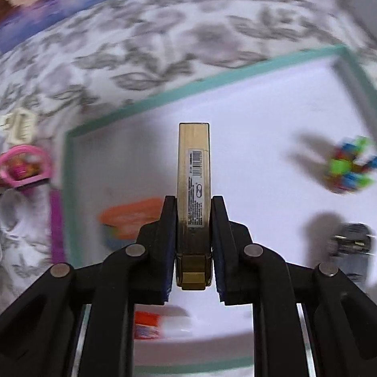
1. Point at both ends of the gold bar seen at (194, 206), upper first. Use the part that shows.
(195, 123) and (193, 289)
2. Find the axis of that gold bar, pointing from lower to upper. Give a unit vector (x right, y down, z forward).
x=0.01, y=-0.98, z=0.20
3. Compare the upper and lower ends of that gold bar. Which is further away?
Upper.
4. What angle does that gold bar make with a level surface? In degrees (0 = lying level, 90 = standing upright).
1°.
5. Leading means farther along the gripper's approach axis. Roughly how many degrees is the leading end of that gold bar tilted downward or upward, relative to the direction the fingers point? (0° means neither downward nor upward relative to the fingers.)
Up by 52°.
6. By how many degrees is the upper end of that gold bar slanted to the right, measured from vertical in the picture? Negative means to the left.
1
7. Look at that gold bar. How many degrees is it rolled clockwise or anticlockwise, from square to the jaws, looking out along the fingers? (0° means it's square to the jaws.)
Clockwise by 1°.
